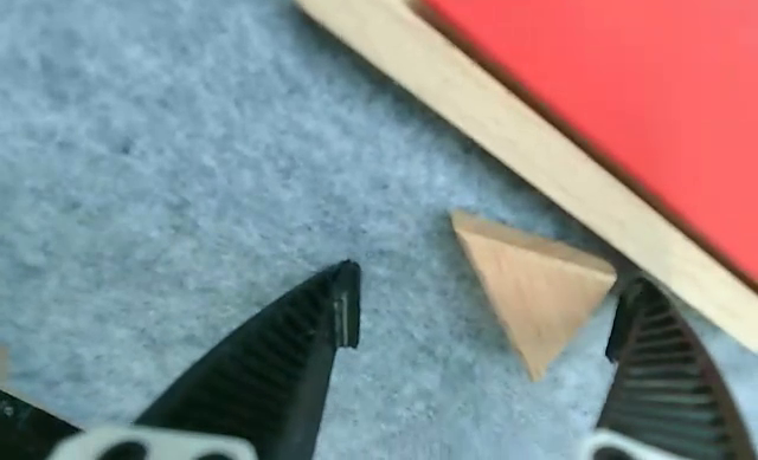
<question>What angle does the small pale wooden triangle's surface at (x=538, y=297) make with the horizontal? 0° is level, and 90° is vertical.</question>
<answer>3 deg</answer>
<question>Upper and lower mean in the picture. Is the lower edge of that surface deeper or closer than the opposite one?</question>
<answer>deeper</answer>
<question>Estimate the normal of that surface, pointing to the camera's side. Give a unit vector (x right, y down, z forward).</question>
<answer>(-0.06, 0.58, -0.81)</answer>
